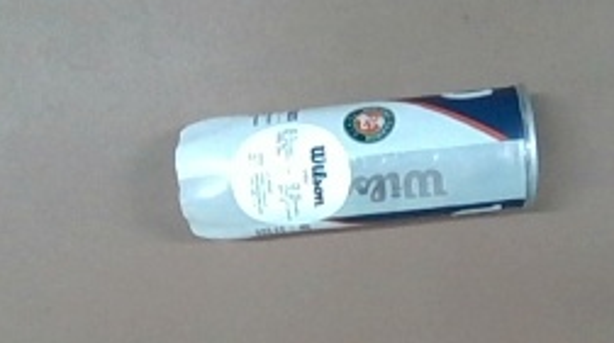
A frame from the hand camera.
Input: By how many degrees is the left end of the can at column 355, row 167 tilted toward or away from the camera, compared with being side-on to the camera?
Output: 1° away
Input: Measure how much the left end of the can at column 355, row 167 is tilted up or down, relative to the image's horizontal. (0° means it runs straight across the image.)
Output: 8° down
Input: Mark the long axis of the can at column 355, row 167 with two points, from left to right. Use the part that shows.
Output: column 179, row 191 and column 535, row 143
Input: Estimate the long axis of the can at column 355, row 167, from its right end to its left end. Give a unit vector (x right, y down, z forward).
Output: x=-0.99, y=0.13, z=0.07
